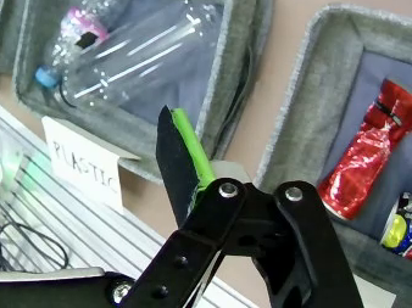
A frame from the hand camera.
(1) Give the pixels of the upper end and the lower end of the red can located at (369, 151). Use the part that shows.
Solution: (403, 87) and (330, 211)
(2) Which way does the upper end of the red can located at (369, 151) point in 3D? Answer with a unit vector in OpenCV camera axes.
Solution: [0.58, -0.81, -0.07]
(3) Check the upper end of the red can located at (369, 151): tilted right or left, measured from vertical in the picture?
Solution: right
